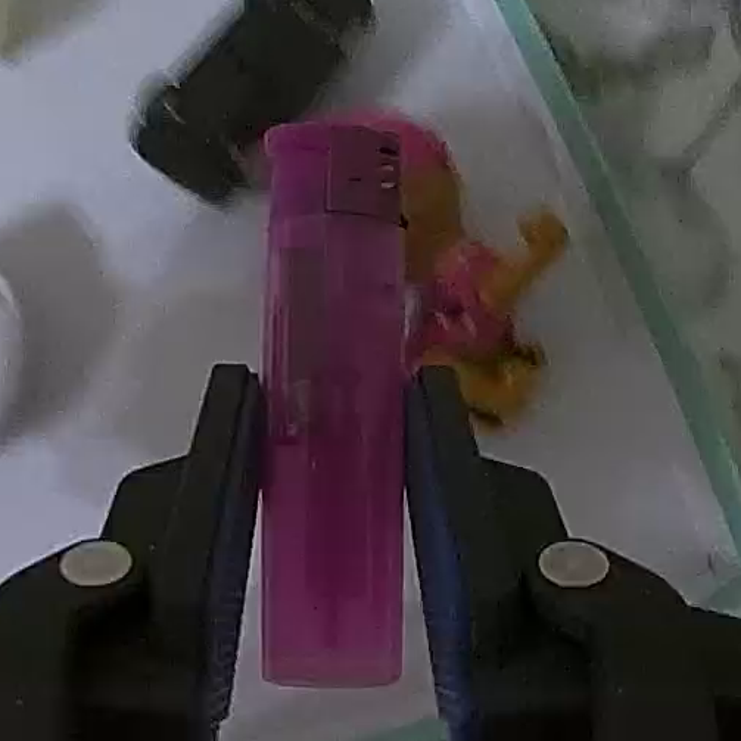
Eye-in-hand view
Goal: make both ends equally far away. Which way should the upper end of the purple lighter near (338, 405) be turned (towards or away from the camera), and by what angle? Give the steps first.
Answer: Ends: upper (339, 121); lower (335, 686)
Axis, lower to upper (right, down, forward): (0.00, -1.00, 0.04)
Result: 0 degrees
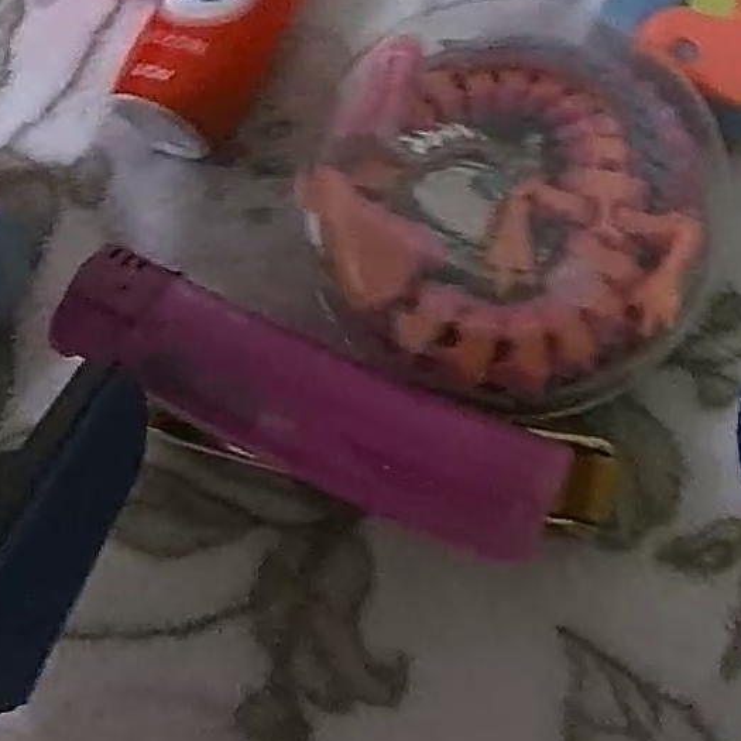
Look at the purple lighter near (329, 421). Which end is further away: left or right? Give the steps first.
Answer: Ends: right (600, 539); left (69, 281)
Axis, left to right (right, down, forward): (0.89, 0.42, -0.15)
Result: the left end
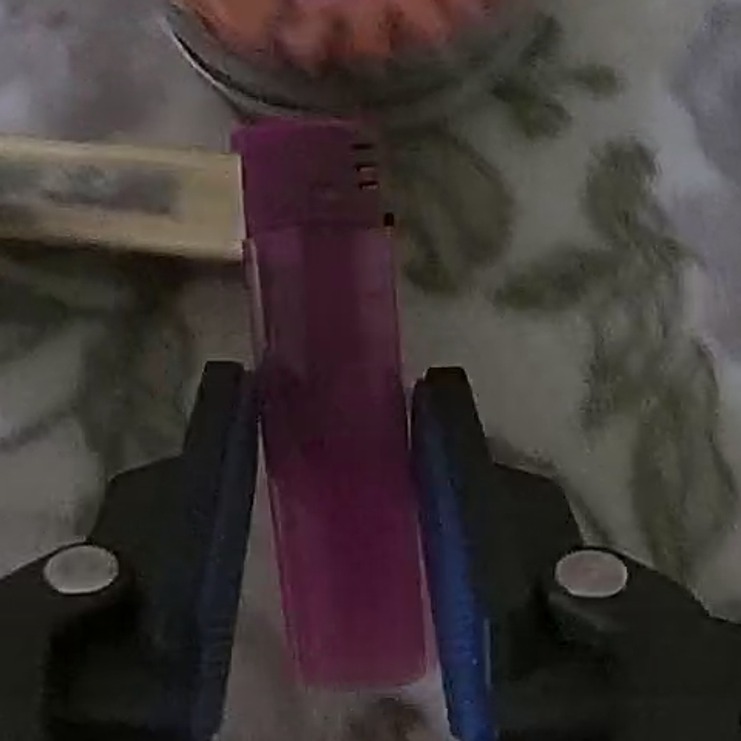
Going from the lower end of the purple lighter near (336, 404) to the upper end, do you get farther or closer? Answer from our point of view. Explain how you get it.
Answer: Ends: upper (310, 117); lower (362, 689)
Axis, lower to upper (right, down, forward): (-0.09, -0.99, -0.10)
Result: closer
